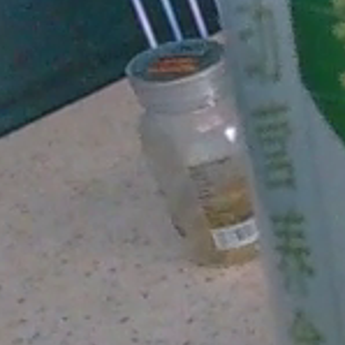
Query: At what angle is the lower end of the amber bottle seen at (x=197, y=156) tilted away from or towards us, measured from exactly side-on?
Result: away from us by 22 degrees
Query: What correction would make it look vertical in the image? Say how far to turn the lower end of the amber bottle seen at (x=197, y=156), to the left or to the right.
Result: turn it to the left by 13 degrees
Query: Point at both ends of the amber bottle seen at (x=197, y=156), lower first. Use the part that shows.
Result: (x=223, y=266) and (x=171, y=43)
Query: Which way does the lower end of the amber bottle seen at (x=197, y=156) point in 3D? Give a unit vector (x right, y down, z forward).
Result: (0.20, 0.90, 0.39)
